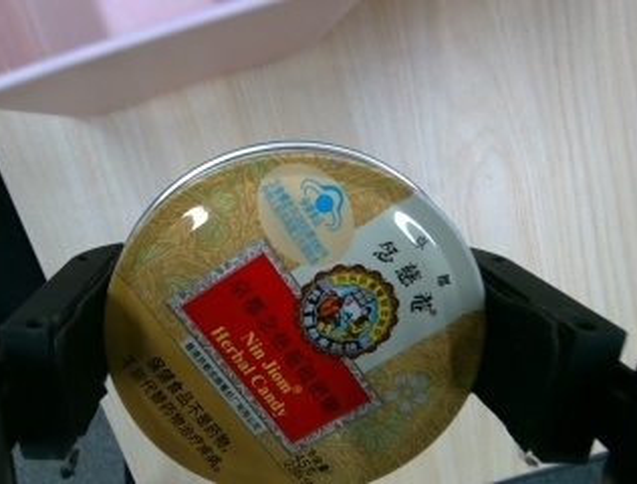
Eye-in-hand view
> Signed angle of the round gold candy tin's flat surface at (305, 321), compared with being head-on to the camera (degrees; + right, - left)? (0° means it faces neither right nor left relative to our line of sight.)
5
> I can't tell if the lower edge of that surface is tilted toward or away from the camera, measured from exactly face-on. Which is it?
away from the camera
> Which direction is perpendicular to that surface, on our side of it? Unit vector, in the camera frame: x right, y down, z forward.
x=0.12, y=0.22, z=-0.97
